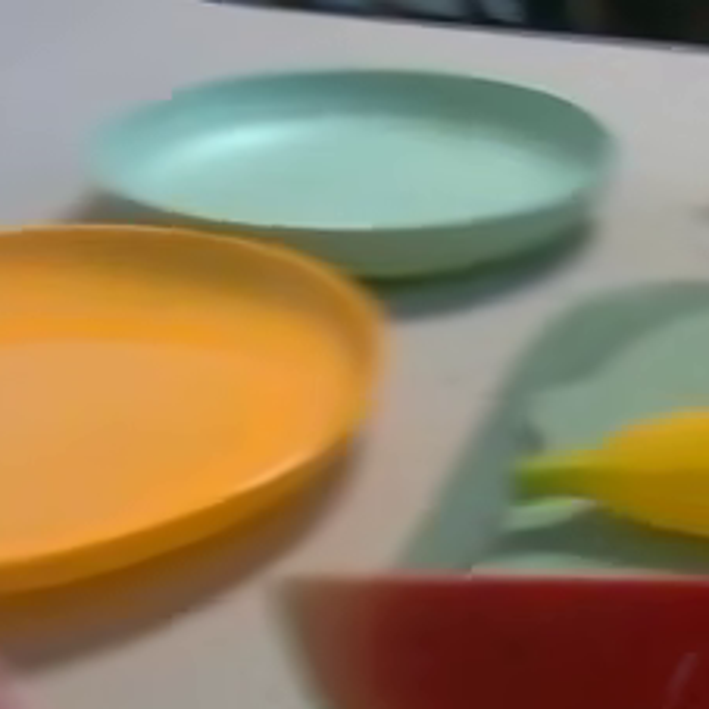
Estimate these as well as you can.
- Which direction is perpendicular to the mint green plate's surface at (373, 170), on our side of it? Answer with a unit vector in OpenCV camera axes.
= [-0.14, -0.90, -0.42]
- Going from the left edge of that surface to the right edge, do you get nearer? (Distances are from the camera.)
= yes
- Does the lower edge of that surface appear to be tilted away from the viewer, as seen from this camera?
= no
